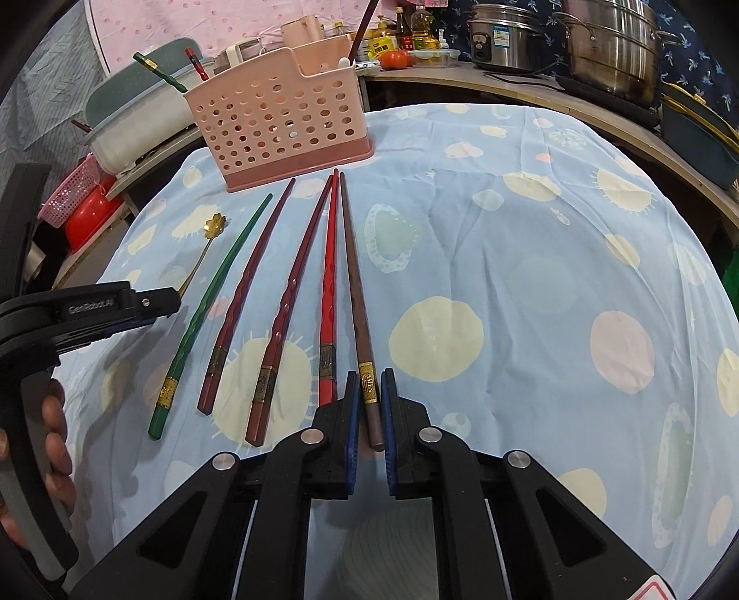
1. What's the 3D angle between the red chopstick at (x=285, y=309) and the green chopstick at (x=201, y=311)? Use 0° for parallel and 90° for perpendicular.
2°
